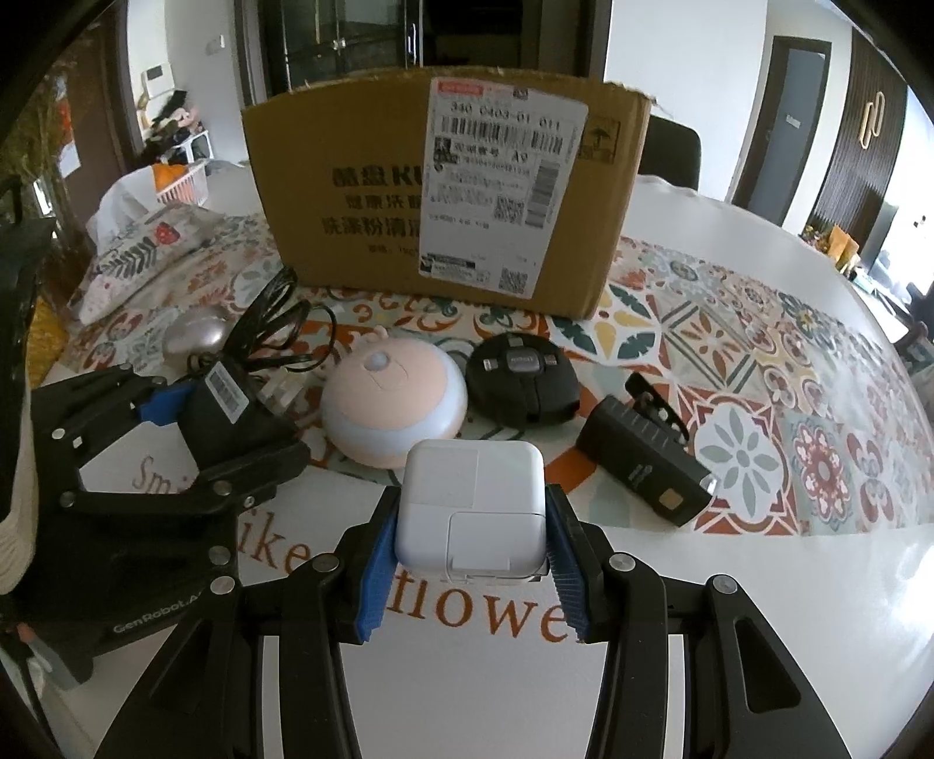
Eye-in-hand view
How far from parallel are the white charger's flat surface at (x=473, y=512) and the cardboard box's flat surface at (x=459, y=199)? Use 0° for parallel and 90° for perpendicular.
89°
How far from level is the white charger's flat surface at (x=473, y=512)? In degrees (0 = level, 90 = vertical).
2°
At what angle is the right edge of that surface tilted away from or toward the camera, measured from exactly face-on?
Toward by 1°
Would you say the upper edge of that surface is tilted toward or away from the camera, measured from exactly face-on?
Away
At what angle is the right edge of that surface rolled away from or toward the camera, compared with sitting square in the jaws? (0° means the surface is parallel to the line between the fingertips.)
Toward by 1°
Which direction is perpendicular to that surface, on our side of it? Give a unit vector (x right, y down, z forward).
x=-0.03, y=-0.63, z=-0.78
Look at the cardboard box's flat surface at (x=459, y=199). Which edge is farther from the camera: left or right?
Left
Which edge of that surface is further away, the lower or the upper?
Lower
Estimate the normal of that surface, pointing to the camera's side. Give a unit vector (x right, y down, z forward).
x=-0.22, y=0.77, z=-0.60
